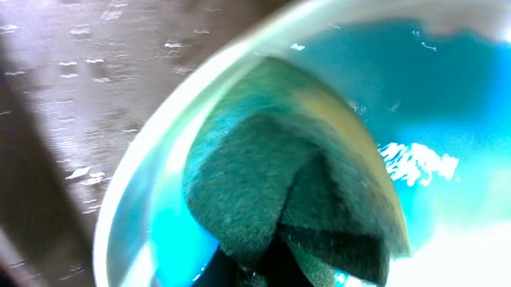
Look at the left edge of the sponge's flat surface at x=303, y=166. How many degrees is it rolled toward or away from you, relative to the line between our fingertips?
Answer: 12° toward
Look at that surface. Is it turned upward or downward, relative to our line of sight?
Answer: Down
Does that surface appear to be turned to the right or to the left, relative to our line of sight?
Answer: Right
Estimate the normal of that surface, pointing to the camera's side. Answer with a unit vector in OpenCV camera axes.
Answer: (0.21, 0.12, -0.97)
